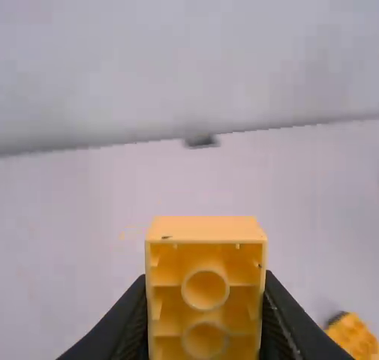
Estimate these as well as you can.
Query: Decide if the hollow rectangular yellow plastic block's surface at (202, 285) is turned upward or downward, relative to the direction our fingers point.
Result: up
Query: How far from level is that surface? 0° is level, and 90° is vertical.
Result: 47°
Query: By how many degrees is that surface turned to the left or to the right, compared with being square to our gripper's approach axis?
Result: 0°
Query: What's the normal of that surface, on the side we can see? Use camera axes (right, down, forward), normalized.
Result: [-0.04, 0.05, -1.00]
